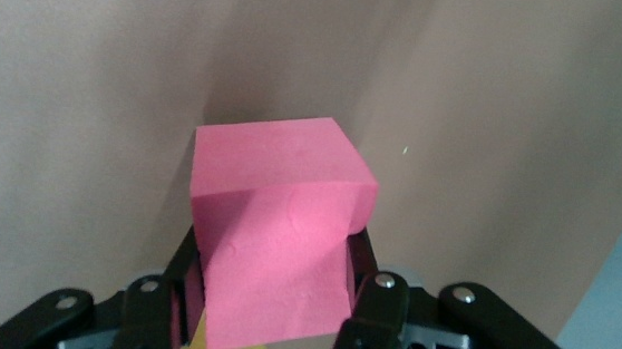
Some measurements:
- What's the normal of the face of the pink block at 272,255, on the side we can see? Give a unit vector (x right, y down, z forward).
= x=0.19, y=0.44, z=-0.88
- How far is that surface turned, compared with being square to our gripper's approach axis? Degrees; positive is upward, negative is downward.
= -8
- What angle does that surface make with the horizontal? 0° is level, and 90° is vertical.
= 16°
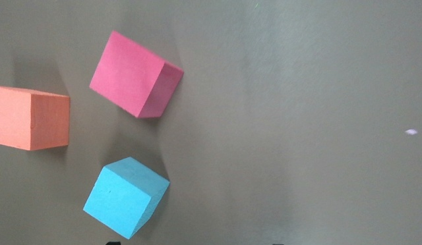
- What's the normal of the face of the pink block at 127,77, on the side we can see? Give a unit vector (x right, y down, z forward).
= x=-0.17, y=0.03, z=-0.98
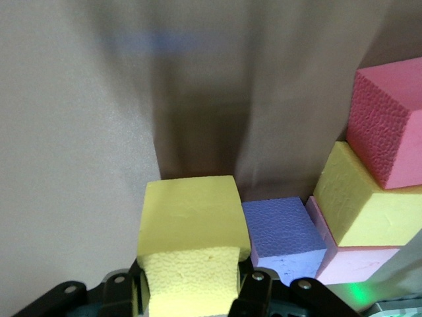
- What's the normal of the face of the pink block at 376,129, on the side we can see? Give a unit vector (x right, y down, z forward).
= x=-0.98, y=0.17, z=0.09
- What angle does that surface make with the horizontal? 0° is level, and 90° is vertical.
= 83°
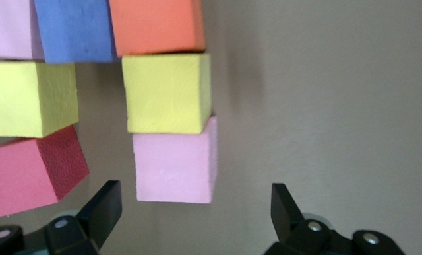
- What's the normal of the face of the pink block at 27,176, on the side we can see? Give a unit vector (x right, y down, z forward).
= x=0.00, y=0.27, z=-0.96
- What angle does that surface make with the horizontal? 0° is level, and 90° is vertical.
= 7°
